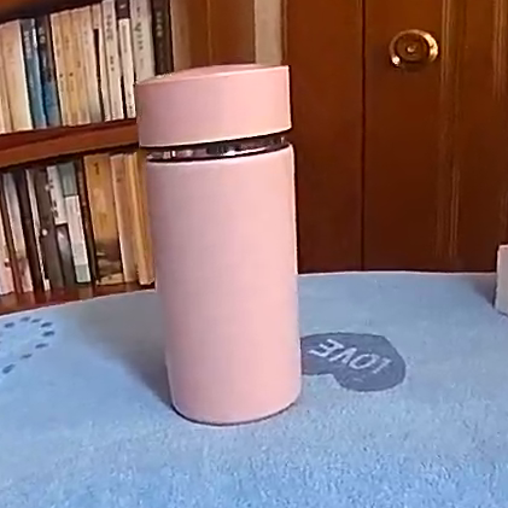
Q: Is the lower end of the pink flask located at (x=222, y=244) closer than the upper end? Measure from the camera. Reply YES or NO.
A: NO
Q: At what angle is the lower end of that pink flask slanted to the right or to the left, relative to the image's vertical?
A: right by 5 degrees
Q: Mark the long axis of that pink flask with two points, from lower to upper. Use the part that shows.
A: (x=239, y=425) and (x=209, y=66)
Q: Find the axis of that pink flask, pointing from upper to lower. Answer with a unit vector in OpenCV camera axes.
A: (0.08, 0.96, 0.28)
